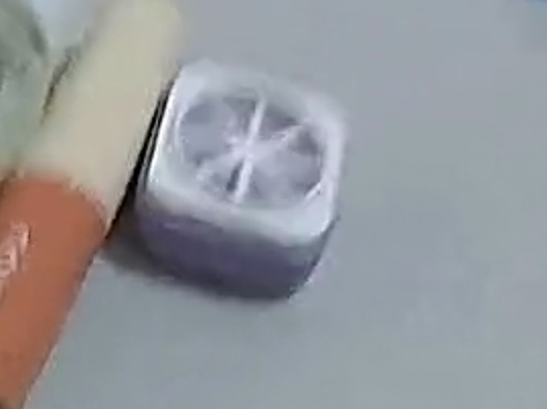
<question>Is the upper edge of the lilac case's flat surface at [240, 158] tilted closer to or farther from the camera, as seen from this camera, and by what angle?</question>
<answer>38° farther</answer>
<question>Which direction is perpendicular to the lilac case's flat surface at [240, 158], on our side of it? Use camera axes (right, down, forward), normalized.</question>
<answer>(0.18, -0.58, -0.79)</answer>
